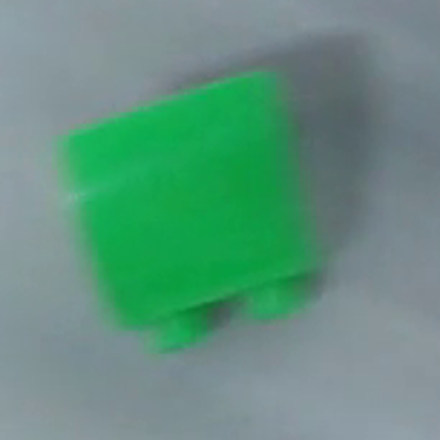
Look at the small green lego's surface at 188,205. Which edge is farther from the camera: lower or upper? lower
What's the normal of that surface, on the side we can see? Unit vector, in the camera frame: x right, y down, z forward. (-0.09, 0.23, -0.97)
